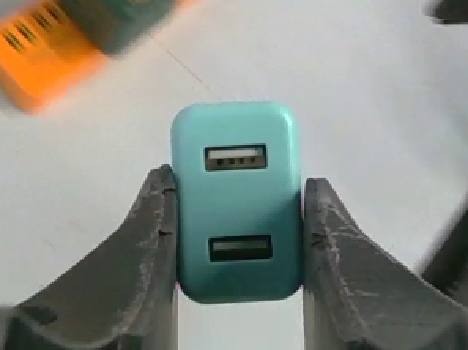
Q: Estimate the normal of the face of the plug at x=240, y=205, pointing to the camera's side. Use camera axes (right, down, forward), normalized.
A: [-0.01, -0.02, -1.00]
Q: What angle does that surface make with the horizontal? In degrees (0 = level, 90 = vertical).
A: 25 deg
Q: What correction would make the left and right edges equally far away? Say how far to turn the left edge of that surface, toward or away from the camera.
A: 0 deg
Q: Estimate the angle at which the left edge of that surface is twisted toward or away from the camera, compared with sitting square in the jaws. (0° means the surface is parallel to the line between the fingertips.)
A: toward by 2 deg
